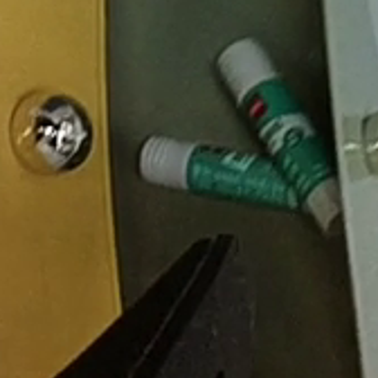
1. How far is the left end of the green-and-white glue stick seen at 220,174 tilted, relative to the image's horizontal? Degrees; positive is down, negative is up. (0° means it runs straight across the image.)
-13
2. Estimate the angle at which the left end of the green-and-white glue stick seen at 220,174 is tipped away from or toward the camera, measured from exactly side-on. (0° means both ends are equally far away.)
29 degrees away
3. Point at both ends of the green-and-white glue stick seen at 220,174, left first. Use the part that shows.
139,154 and 301,192
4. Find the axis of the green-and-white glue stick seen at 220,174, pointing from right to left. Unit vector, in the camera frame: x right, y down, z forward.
(-0.84, -0.20, 0.50)
